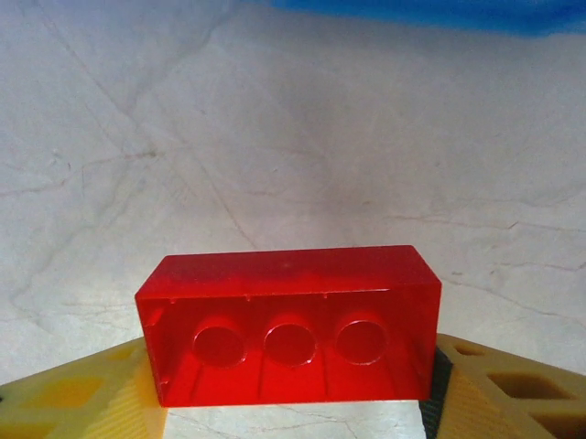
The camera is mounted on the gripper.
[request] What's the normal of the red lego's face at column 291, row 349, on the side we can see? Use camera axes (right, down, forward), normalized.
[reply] [-0.01, 0.29, -0.96]
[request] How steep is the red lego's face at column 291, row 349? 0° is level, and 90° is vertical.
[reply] 1 deg
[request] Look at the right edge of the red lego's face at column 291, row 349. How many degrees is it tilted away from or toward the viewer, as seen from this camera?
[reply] toward by 1 deg
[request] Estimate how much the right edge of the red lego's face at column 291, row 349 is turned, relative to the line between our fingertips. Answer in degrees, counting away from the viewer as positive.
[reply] -1
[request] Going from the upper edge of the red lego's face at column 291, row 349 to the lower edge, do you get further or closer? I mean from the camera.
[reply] further
